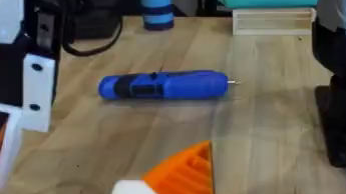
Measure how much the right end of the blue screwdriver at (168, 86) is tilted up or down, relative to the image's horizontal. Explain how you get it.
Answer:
Ends: right (236, 84); left (98, 87)
Result: 1° up
